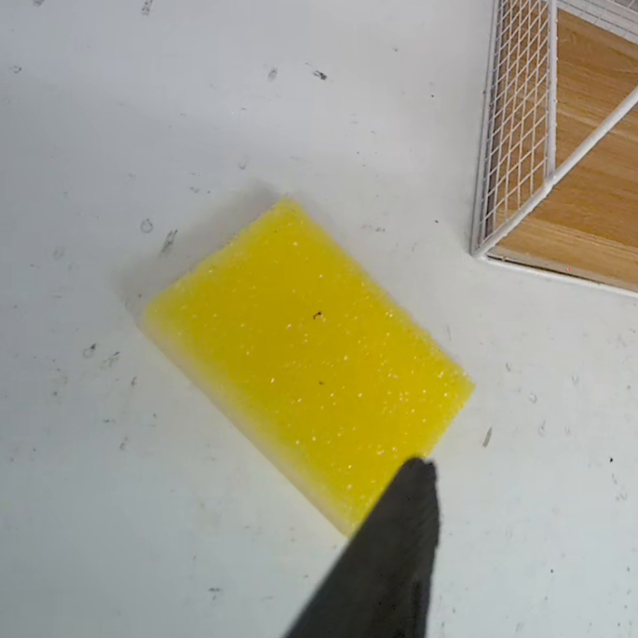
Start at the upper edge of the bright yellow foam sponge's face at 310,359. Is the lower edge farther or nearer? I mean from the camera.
nearer
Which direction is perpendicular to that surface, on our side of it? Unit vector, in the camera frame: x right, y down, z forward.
x=0.21, y=-0.29, z=-0.93
